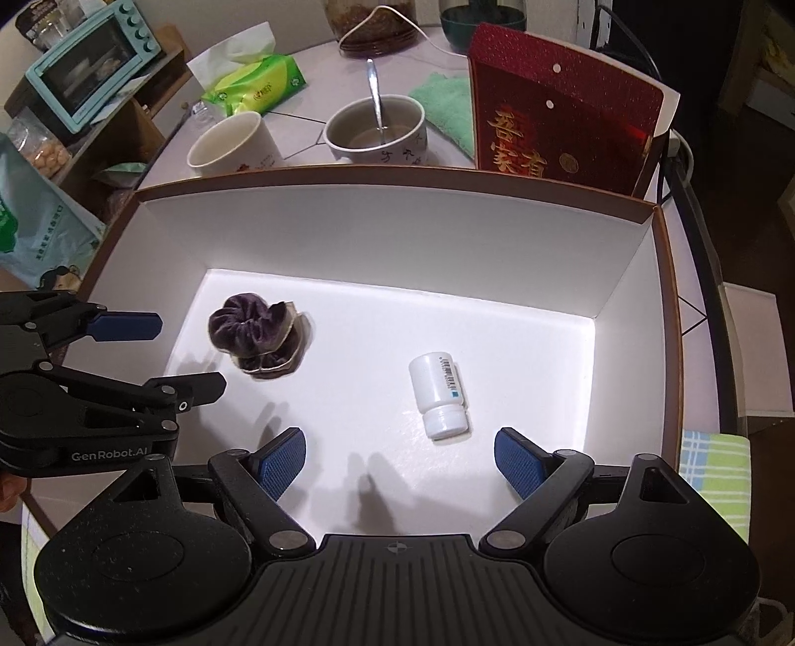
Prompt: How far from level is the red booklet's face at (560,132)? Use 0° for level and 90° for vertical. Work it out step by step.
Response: Normal (right, down, forward): x=-0.72, y=0.66, z=-0.22
Up: x=-0.19, y=-0.44, z=-0.88
Result: 88 degrees

